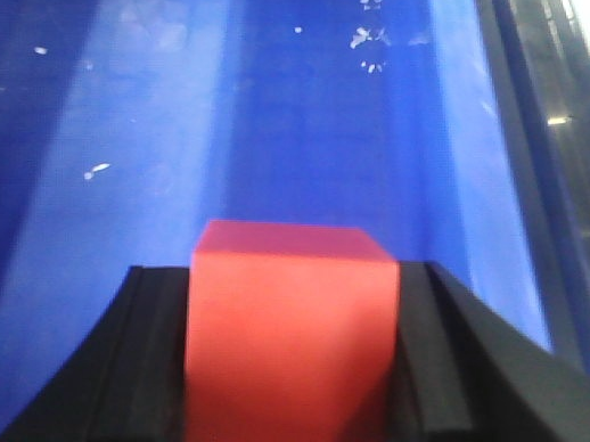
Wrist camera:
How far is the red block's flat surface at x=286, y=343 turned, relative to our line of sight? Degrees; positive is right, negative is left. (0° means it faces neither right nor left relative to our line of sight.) 6
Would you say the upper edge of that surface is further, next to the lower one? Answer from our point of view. no
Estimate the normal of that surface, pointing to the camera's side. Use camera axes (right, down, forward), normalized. (0.12, 0.16, -0.98)
